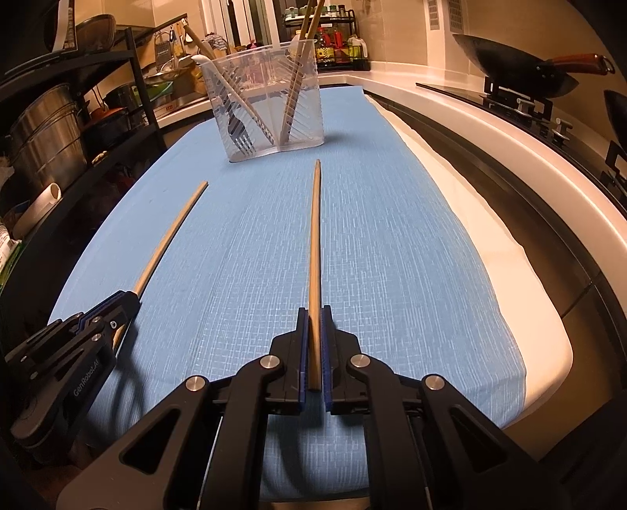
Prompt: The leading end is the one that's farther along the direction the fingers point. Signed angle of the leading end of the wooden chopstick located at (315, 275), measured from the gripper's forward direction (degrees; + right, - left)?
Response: 1

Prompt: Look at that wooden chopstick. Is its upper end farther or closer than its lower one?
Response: farther

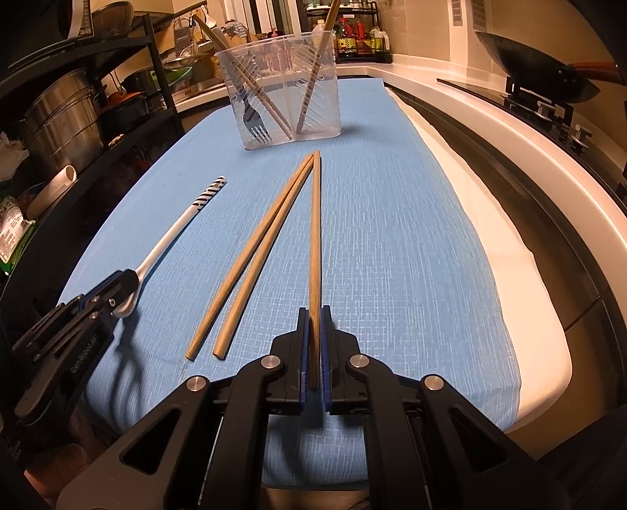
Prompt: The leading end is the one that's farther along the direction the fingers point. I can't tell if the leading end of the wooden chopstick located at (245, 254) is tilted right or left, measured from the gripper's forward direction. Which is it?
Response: right

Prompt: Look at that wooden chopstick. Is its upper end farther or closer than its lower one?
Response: farther

